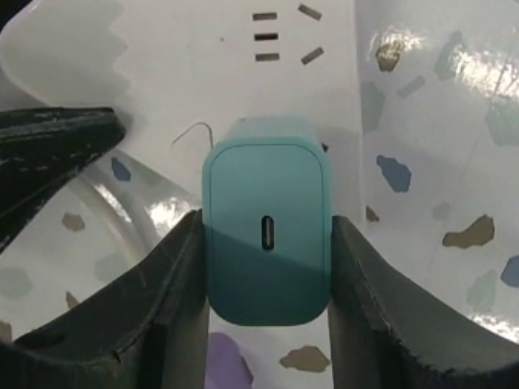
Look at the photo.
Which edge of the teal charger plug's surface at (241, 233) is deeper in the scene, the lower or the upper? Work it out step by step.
Normal (right, down, forward): (-0.04, 0.21, -0.98)
Result: Lower.
